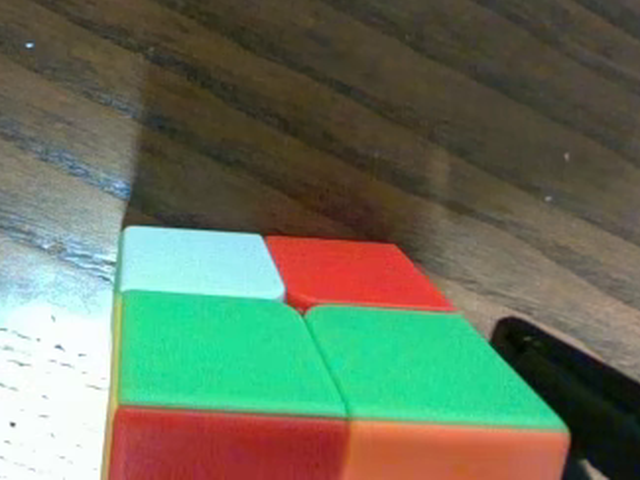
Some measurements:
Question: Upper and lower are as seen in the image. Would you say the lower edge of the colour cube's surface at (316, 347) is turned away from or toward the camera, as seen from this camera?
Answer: Toward.

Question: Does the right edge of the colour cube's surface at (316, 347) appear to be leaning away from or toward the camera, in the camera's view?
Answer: Away.

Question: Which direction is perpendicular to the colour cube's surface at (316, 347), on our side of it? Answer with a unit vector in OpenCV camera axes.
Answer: [0.16, -0.92, -0.35]

